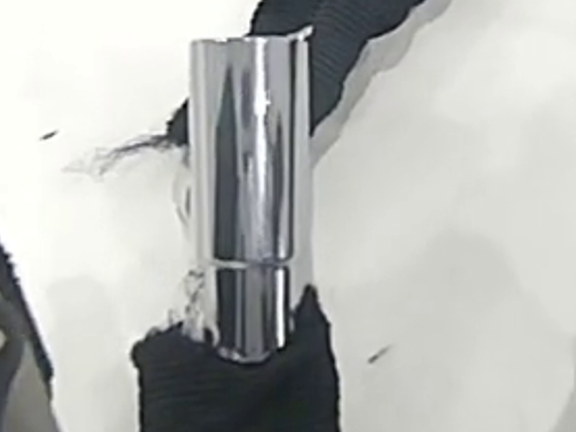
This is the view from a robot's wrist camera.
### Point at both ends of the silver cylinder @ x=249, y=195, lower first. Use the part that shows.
x=251, y=359 and x=247, y=34

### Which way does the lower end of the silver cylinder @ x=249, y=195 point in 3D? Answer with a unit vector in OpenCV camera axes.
(0.02, 1.00, 0.05)

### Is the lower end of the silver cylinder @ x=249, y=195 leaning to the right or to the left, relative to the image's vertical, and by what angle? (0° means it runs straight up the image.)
1 degree right

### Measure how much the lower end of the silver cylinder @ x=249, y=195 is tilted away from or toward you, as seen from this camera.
2 degrees away

